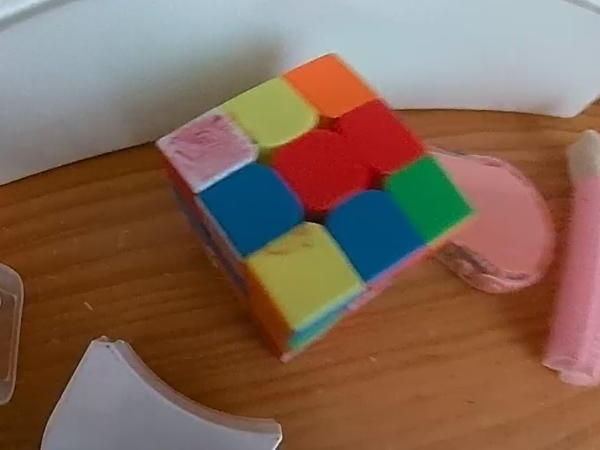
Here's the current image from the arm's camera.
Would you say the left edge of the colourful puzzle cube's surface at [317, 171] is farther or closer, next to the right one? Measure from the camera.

Closer.

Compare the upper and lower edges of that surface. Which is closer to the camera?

Lower.

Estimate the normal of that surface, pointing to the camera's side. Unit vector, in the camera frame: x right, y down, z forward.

(0.10, -0.39, -0.92)

